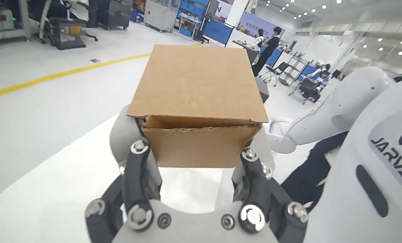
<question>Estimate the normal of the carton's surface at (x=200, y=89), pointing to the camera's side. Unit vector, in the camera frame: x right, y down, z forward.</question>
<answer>[0.06, -0.56, -0.83]</answer>
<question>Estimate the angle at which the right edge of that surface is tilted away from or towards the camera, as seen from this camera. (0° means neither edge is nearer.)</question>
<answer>4 degrees away</answer>
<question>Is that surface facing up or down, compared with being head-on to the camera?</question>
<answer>up</answer>
